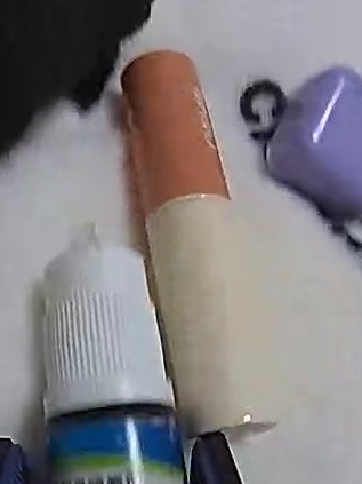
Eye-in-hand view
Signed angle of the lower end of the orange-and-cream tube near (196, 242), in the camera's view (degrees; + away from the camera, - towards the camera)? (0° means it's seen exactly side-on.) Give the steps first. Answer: Ends: lower (235, 434); upper (152, 52)
Axis, upper to lower (right, down, forward): (0.19, 0.90, -0.40)
Result: -25
